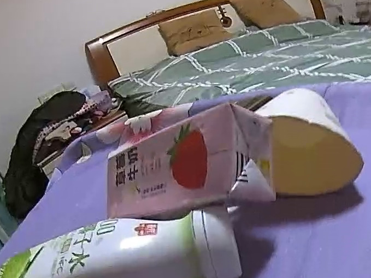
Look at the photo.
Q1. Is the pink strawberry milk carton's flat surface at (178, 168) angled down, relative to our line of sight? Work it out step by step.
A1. Normal (right, down, forward): (-0.76, -0.17, -0.63)
Result: Nope

